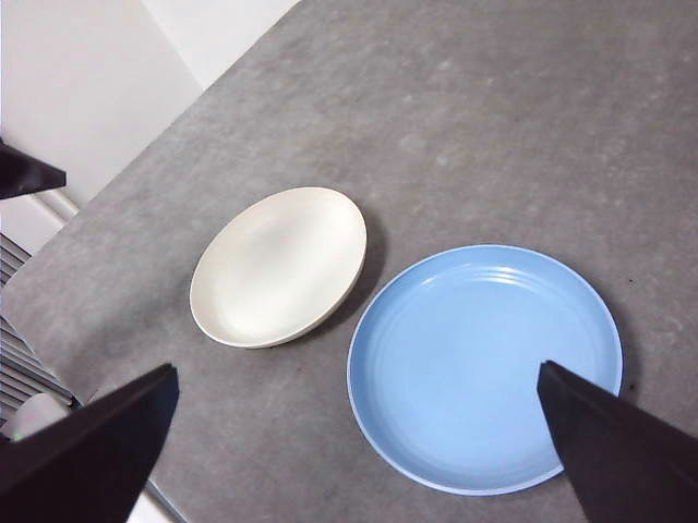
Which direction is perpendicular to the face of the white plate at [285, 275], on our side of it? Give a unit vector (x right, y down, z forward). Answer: (-0.43, -0.60, -0.67)
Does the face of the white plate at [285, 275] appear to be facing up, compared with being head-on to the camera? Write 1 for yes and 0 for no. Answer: 1
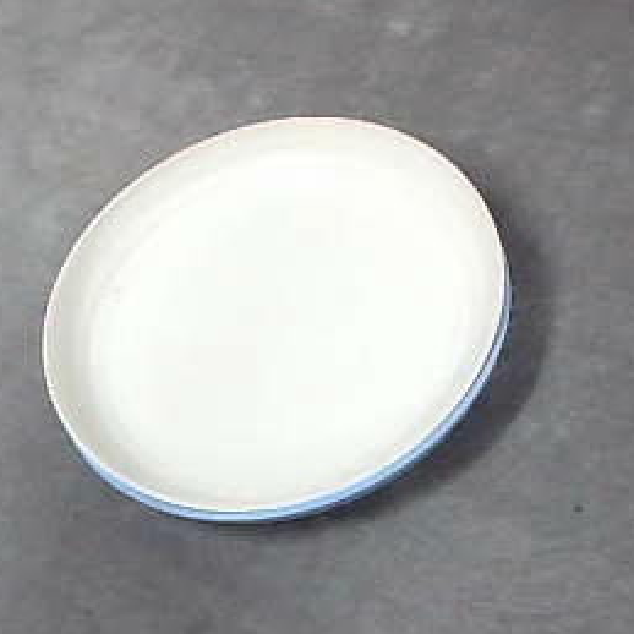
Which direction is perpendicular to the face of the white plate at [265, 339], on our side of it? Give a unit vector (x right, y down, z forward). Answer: (-0.24, -0.59, -0.77)
